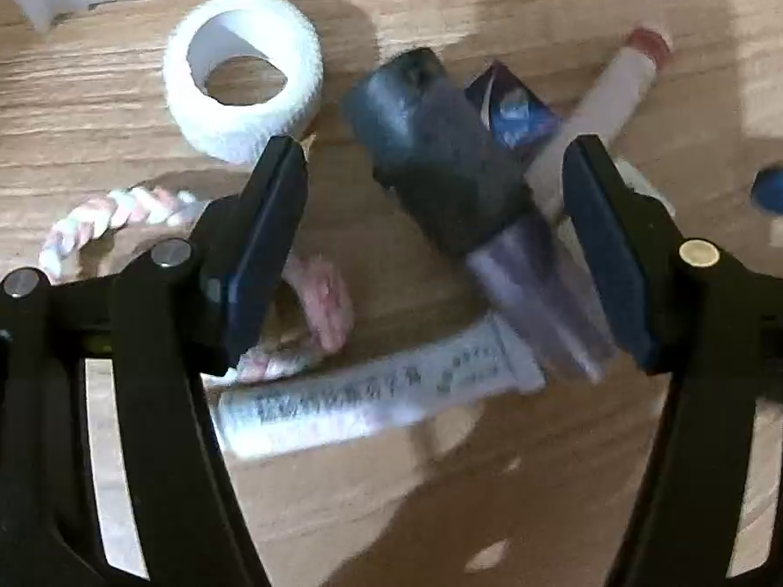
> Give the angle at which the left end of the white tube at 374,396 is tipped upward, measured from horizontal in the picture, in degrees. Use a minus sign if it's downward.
-16
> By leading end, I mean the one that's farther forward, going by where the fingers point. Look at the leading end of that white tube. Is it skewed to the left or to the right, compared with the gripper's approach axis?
To the right
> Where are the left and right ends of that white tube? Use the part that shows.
216,430 and 528,342
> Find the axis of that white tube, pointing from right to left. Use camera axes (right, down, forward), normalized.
(-0.94, 0.28, -0.19)
